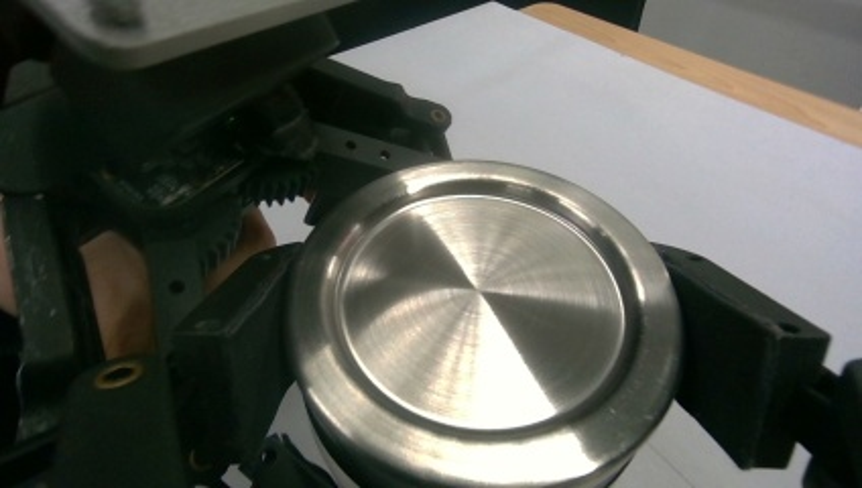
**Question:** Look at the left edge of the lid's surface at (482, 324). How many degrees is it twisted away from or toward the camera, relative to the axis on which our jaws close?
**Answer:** 1 degree toward.

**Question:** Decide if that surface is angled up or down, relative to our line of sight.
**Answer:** Up.

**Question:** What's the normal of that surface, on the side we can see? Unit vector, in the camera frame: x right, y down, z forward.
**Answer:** [0.03, -0.62, -0.79]

